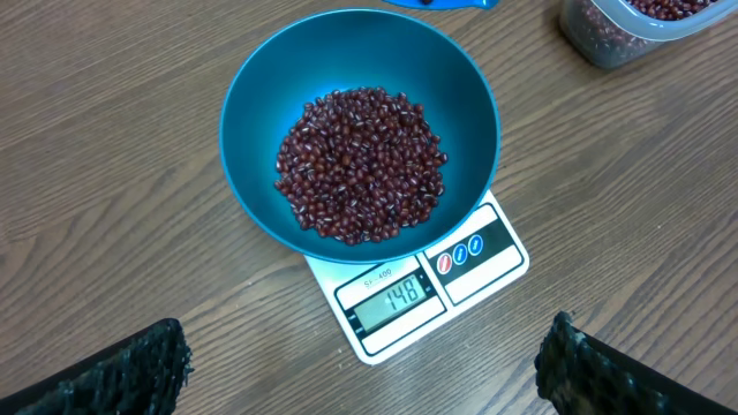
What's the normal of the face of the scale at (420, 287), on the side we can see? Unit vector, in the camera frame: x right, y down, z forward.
[0.07, -0.19, -0.98]
